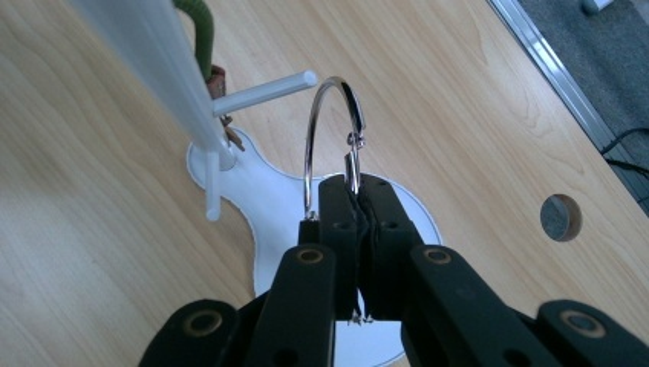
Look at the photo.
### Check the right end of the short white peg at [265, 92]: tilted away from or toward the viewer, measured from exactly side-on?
Toward

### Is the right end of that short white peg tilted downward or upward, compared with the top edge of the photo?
Up

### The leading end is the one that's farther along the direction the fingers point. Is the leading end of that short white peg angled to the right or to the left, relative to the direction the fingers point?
Left

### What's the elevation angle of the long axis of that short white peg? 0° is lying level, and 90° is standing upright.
34°

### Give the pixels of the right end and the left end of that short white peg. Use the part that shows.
[316, 76] and [213, 109]

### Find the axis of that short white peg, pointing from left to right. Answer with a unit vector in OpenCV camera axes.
x=0.90, y=-0.15, z=-0.41

